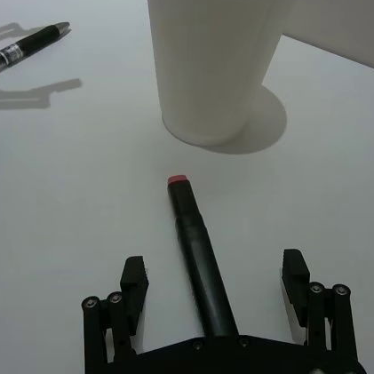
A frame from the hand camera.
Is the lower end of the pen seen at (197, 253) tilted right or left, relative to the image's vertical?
right
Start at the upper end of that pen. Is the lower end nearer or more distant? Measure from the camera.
nearer
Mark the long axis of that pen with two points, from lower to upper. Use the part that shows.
(221, 339) and (176, 175)
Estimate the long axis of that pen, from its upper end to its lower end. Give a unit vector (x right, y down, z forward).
[0.23, 0.79, -0.57]
